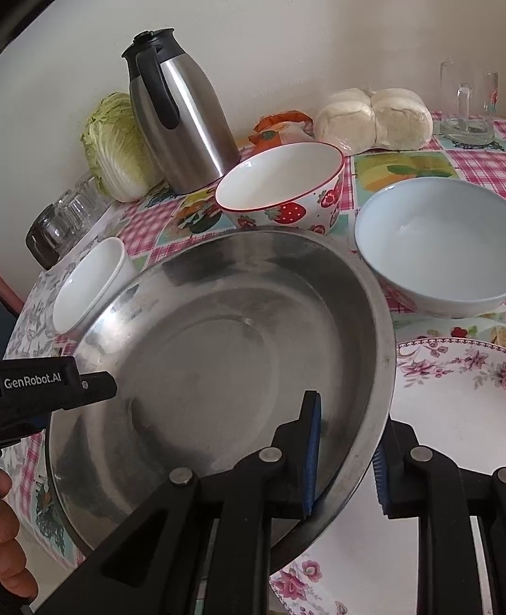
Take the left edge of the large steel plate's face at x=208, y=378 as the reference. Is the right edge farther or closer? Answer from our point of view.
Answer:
Closer.
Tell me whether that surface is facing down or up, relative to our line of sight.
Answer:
Up.
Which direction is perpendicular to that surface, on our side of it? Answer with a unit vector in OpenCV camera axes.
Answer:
x=-0.41, y=-0.56, z=-0.72
